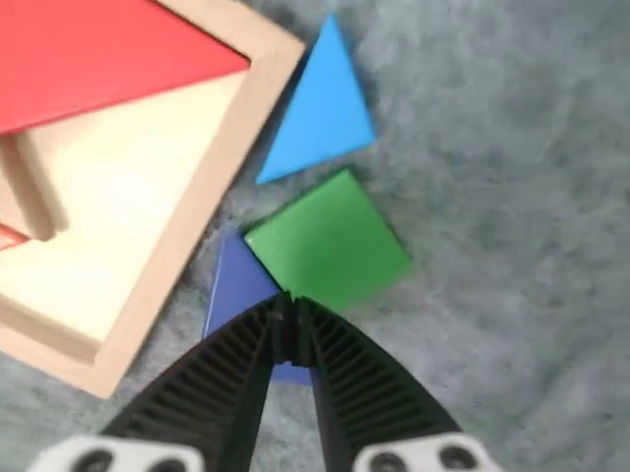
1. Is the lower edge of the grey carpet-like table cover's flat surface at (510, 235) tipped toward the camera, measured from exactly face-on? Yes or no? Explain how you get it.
Normal (right, down, forward): (-0.03, 0.33, -0.94)
Result: No
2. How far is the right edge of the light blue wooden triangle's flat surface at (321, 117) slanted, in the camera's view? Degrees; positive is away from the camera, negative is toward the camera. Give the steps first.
Normal (right, down, forward): (-0.07, 0.36, -0.93)
Result: -3
